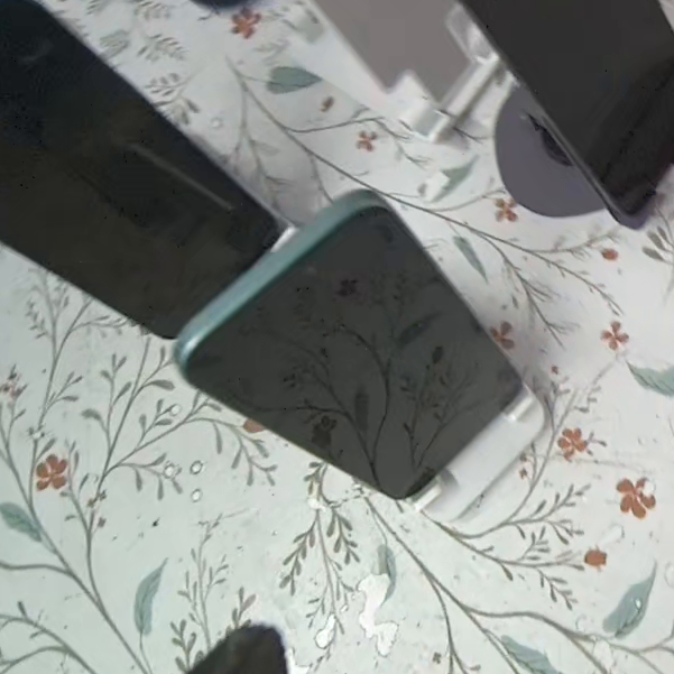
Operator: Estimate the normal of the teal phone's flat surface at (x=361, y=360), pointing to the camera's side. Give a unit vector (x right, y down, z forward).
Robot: x=0.45, y=0.63, z=-0.63
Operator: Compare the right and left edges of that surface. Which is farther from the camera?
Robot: the right edge
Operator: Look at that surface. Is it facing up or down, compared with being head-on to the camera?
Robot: down
